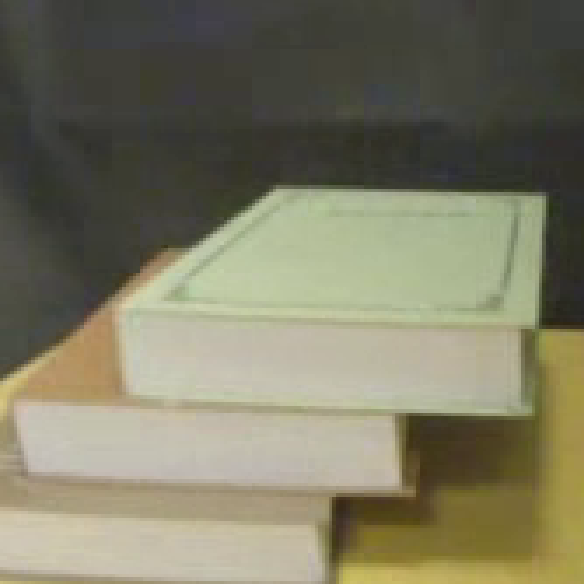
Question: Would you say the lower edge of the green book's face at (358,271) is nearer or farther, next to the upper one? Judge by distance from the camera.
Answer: Nearer

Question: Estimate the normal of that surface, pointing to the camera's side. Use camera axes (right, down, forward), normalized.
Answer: (-0.03, -0.95, -0.31)

